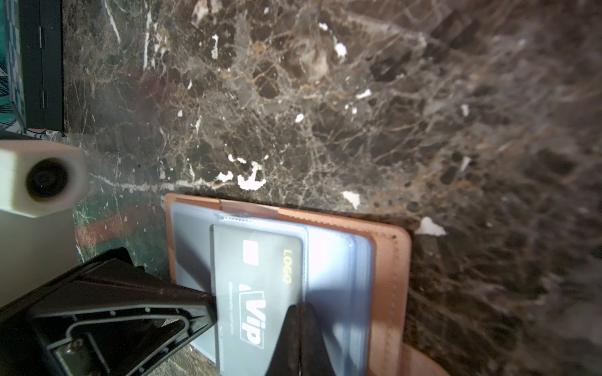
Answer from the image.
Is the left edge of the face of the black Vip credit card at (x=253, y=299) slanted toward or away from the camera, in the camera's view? Away.
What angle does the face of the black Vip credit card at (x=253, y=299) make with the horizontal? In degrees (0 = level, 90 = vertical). 3°.
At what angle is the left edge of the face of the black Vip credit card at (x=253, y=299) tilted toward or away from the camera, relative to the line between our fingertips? 30° away.
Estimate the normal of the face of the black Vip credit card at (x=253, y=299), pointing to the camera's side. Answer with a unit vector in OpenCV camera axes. (-0.49, 0.06, -0.87)
